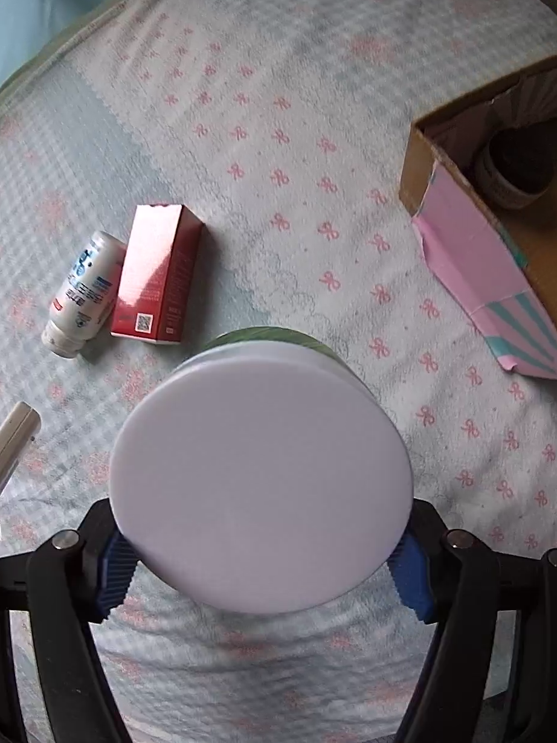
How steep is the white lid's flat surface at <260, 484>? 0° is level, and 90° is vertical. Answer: 14 degrees
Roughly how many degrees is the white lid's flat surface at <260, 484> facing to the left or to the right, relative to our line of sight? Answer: 3 degrees left
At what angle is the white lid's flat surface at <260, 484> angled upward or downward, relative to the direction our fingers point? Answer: 2 degrees up
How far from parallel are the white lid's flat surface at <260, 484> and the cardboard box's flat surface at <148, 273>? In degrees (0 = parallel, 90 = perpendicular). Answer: 14 degrees
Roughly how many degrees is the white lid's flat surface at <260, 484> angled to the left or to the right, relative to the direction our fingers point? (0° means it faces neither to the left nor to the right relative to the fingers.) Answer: 3 degrees left
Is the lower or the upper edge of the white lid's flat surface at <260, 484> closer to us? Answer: upper
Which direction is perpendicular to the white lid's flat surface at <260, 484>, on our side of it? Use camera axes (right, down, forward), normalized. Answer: (0.00, 0.23, -0.97)
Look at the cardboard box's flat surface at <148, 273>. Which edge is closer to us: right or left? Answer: right
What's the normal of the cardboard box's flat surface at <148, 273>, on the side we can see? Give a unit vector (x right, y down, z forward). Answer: (-0.15, 0.03, -0.99)
